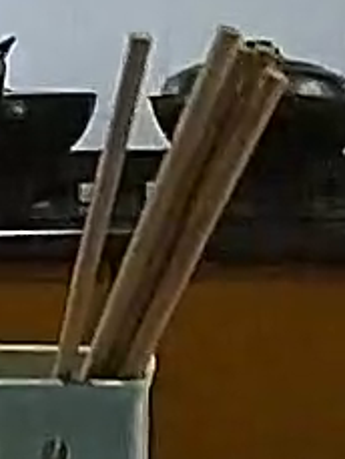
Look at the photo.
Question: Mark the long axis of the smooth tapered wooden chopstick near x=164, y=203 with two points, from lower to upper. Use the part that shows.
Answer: x=94, y=377 and x=235, y=30

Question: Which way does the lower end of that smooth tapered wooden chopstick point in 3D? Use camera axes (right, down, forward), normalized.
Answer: x=-0.34, y=0.84, z=0.41

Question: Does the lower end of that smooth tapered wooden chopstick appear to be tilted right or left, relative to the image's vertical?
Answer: Left.

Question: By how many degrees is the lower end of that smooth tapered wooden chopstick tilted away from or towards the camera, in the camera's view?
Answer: 24° away.

